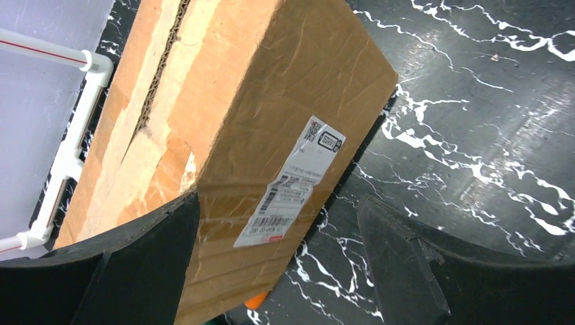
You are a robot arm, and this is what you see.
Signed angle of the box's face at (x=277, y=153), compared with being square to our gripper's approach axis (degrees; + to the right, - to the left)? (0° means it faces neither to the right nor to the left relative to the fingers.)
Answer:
45
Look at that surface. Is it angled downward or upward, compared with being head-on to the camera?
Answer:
Down
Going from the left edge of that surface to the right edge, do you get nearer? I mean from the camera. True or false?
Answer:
False
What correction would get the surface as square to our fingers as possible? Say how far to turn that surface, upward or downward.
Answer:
Turn it down by 5°
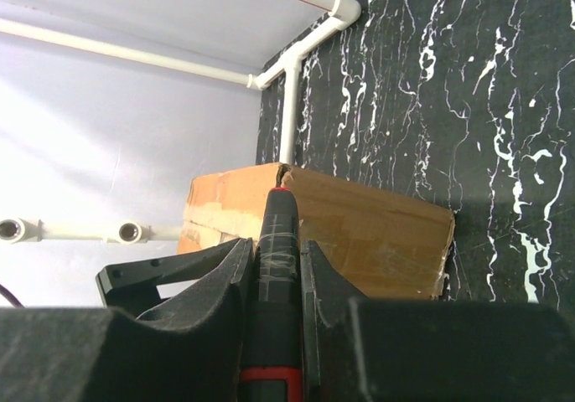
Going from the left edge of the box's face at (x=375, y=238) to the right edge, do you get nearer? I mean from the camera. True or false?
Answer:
False
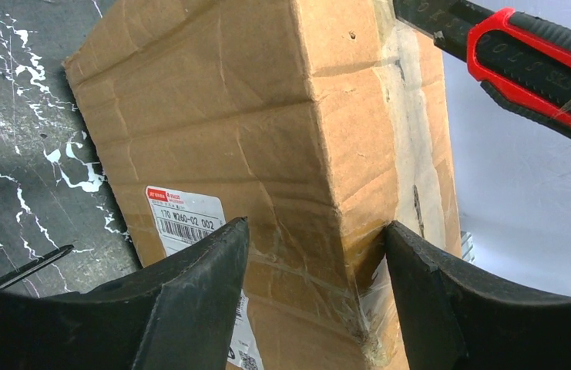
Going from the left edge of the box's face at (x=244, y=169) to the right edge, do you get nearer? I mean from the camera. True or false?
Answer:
True
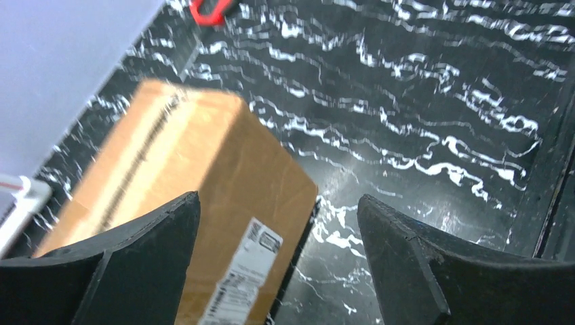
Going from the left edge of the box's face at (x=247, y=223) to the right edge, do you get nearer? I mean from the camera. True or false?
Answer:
False
